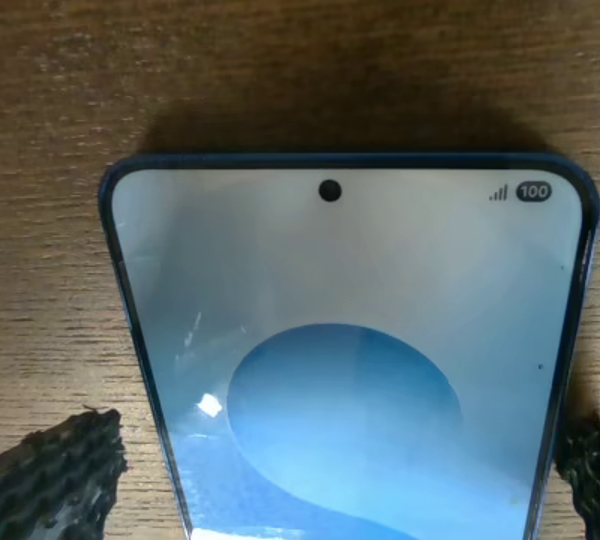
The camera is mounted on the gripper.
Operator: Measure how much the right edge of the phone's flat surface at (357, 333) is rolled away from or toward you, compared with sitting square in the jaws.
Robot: 6° toward.
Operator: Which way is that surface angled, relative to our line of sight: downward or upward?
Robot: Down.
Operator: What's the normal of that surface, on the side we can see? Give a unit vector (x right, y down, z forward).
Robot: [-0.21, 0.41, -0.89]
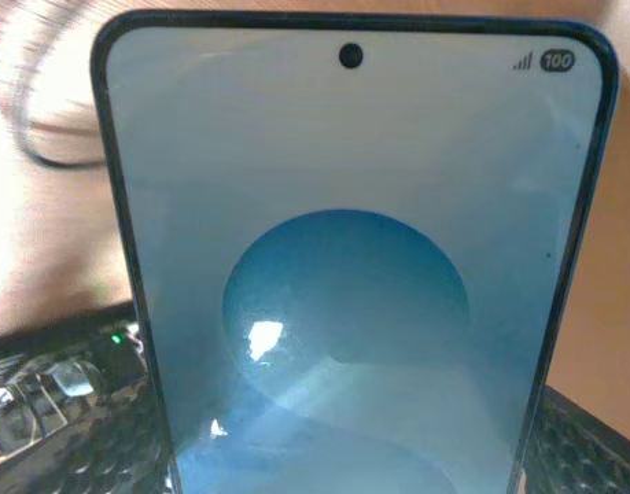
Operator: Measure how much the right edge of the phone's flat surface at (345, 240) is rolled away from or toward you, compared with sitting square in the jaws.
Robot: 0°.
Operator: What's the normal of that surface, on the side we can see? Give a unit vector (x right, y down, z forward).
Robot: [-0.09, 0.38, -0.92]
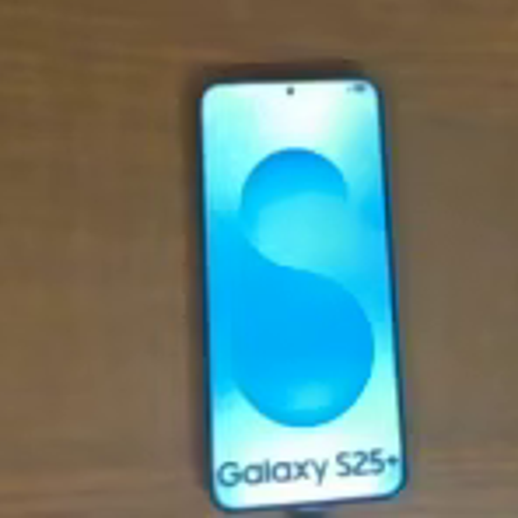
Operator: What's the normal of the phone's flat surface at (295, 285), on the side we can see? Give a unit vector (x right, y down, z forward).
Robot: [0.14, 0.06, -0.99]
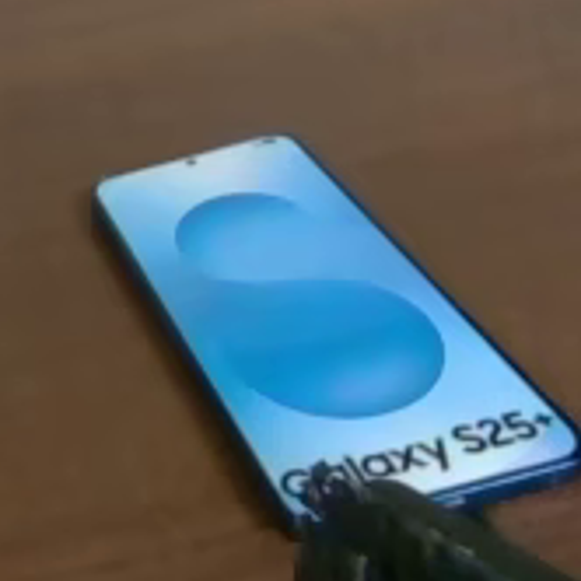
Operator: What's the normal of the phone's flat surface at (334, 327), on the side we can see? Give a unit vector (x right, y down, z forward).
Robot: [-0.02, -0.75, -0.66]
